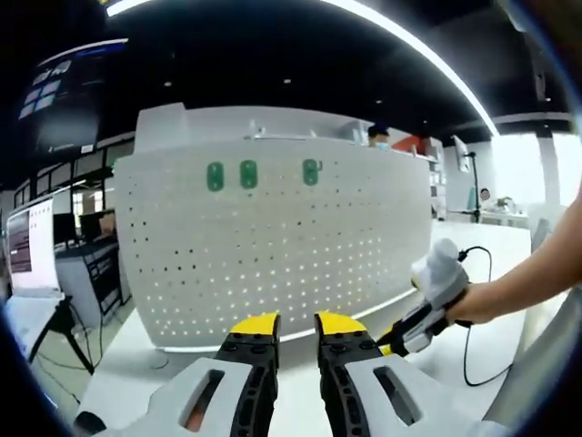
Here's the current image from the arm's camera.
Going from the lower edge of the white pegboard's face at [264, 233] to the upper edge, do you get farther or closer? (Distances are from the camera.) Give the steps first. Normal (right, down, forward): [0.30, 0.08, -0.95]
Result: Closer.
